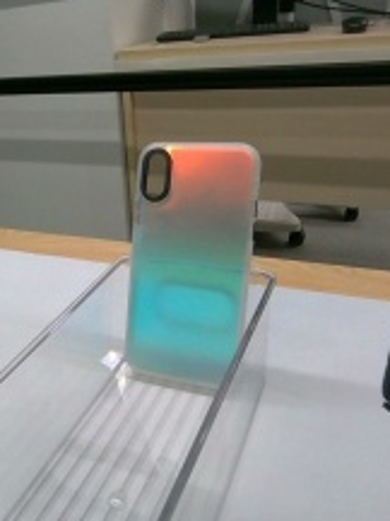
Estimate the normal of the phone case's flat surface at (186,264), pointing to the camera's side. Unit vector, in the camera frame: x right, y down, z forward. x=-0.27, y=0.14, z=-0.95
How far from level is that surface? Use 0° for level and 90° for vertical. 74°.
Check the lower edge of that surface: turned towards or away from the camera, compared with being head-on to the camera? Away.
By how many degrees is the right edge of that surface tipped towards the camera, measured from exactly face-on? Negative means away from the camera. 17
